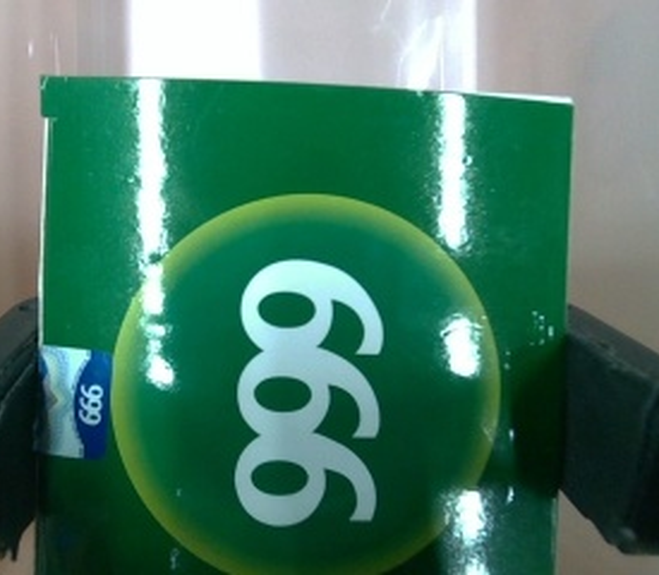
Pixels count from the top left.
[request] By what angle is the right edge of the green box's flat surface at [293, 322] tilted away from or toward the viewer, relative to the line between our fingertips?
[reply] 1° toward the viewer
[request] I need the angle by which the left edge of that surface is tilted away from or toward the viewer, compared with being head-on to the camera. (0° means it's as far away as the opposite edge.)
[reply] 6° toward the viewer
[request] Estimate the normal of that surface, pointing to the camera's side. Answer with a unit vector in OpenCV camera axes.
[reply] (0.18, 0.03, -0.98)
